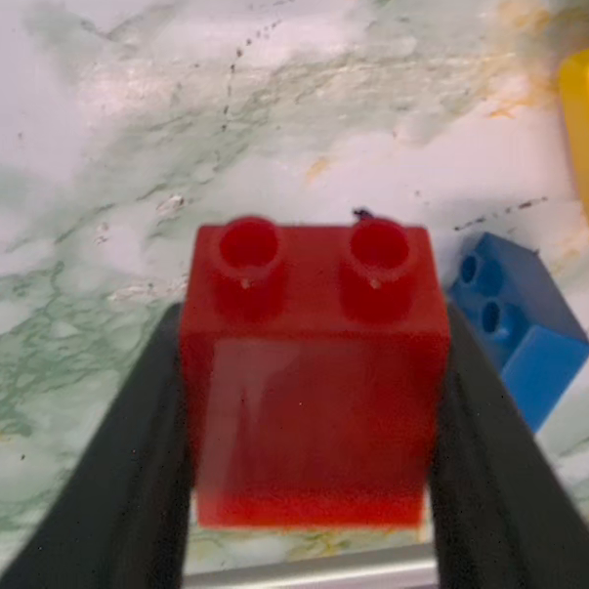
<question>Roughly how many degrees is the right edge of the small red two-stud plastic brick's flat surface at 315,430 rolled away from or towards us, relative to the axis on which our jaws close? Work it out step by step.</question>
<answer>Normal (right, down, forward): x=0.02, y=0.72, z=-0.69
Line between the fingertips: x=1.00, y=0.00, z=-0.01
Result: Away from us by 2°</answer>
